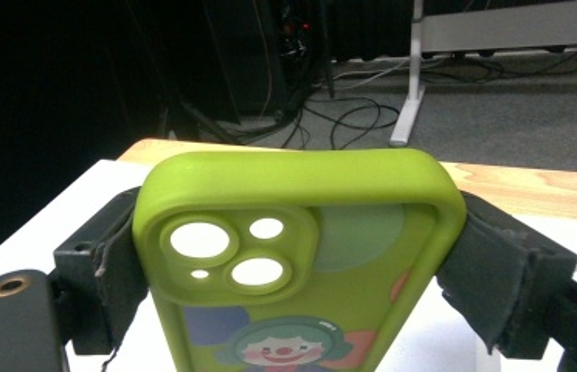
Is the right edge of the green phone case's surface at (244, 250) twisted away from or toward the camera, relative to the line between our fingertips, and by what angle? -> away from the camera by 4°
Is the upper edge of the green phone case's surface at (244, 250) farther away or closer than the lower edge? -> closer
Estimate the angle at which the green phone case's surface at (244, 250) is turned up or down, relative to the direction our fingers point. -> down by 19°
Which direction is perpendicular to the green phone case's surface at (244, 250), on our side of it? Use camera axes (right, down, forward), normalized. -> (0.14, 0.61, -0.78)
